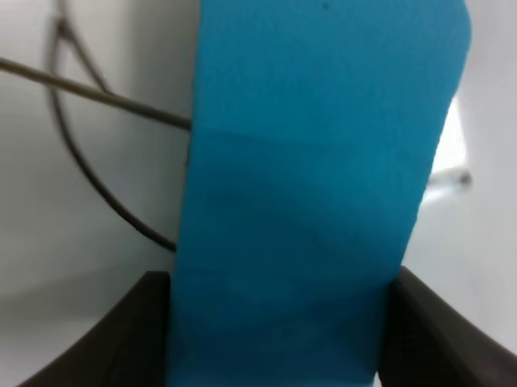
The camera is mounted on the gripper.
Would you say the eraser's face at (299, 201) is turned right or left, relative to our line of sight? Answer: Right.
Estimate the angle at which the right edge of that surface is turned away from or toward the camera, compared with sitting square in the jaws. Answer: 4 deg away from the camera.
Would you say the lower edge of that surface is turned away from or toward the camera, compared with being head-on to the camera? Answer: Away from the camera.
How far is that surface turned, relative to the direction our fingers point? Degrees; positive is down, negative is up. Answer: -5
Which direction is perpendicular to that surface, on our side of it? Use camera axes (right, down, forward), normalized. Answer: (0.08, 0.30, -0.95)
